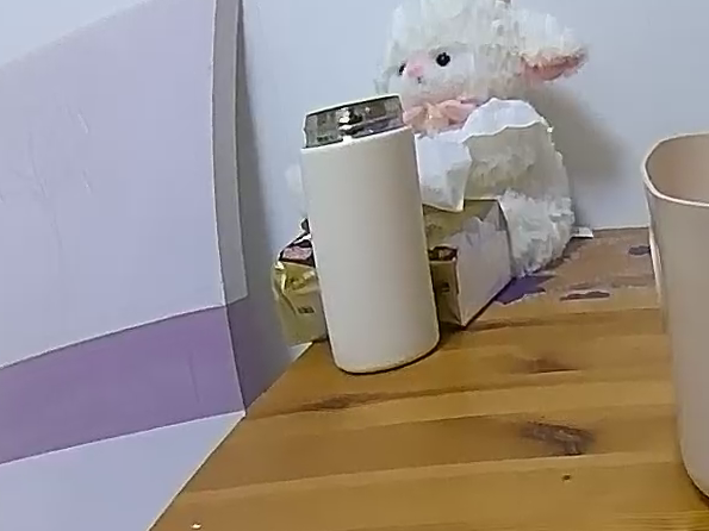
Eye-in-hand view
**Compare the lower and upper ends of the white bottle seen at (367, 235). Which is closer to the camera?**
Upper.

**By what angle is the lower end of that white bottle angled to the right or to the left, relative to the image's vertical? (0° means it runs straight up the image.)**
Right by 7°.

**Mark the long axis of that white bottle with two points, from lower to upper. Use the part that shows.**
(386, 369) and (354, 102)

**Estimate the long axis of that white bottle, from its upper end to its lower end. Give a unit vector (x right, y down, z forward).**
[0.17, 0.96, 0.24]

